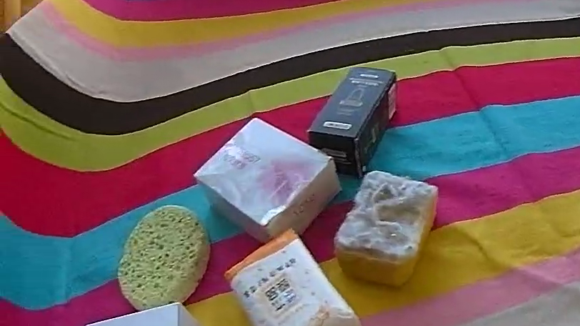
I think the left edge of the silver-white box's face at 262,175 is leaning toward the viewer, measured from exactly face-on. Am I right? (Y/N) N
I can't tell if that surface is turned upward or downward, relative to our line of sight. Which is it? up
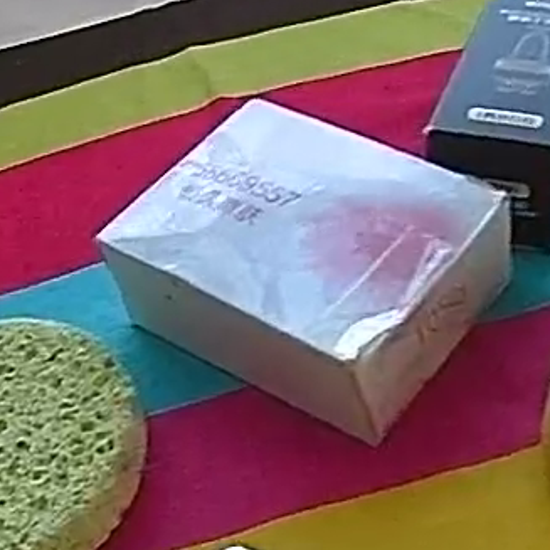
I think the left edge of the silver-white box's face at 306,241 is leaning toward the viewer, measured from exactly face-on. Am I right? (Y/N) N
